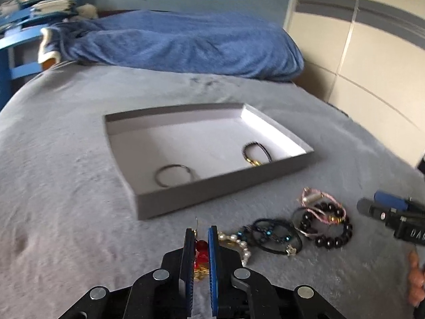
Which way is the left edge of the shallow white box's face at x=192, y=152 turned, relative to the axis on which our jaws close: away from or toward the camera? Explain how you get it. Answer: Normal (right, down, forward): [0.18, -0.81, -0.56]
Line between the fingertips: [1.00, 0.01, 0.06]
Result: Toward
